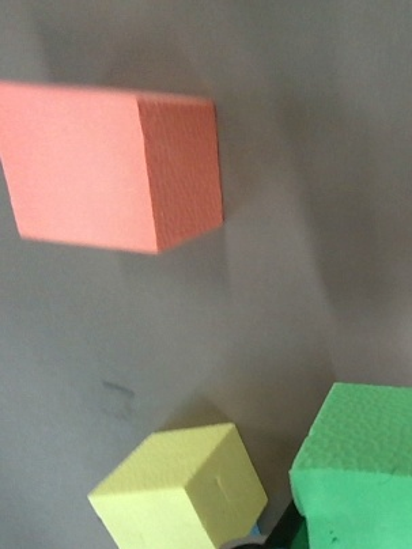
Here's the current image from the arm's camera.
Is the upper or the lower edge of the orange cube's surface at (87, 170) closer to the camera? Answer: upper
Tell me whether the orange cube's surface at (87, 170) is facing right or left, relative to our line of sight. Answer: left
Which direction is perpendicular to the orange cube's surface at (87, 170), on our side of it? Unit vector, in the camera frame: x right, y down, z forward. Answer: [-0.46, 0.30, -0.83]
